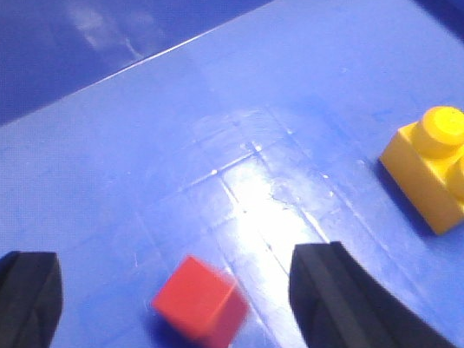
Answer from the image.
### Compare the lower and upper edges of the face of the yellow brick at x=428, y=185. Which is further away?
lower

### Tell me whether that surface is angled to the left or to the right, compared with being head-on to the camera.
left

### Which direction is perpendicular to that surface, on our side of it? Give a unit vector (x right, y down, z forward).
(-0.86, 0.37, -0.35)

